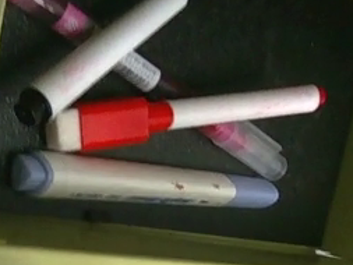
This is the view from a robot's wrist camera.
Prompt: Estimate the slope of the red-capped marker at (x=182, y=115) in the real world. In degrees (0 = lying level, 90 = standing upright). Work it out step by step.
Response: Ends: right (x=325, y=96); left (x=45, y=133)
Axis, left to right (right, down, forward): x=0.75, y=-0.11, z=0.65
Up: x=0.74, y=0.06, z=-0.67
Result: 6°

